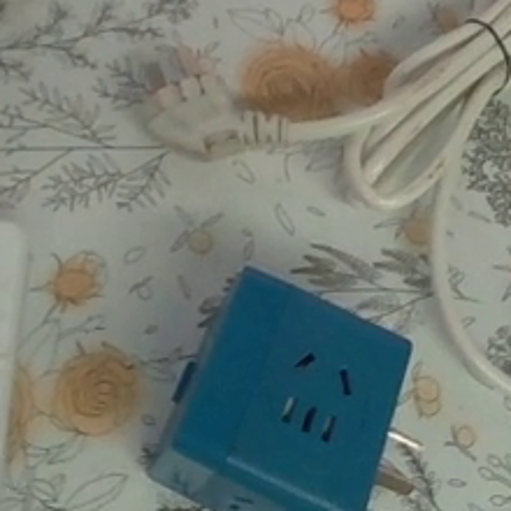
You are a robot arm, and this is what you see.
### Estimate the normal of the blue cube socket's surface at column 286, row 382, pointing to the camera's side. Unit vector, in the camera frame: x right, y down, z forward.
[0.20, -0.33, -0.92]

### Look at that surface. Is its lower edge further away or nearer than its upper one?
Nearer

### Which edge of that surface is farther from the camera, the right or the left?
The right edge

